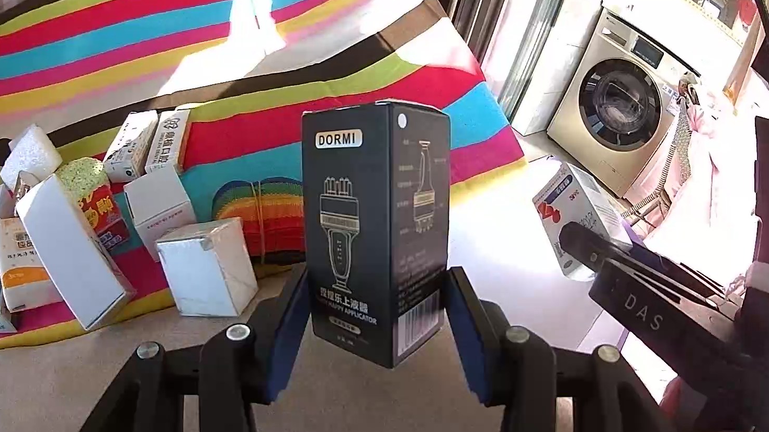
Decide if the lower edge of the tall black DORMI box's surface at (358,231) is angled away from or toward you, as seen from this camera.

away from me

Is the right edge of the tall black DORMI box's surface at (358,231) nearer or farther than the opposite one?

nearer

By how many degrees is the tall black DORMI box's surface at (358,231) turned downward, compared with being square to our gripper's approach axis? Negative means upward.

-10

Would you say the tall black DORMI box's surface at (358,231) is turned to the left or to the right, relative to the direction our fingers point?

to the left

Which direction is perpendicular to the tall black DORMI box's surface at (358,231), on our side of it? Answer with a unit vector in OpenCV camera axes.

x=-0.54, y=0.14, z=-0.83

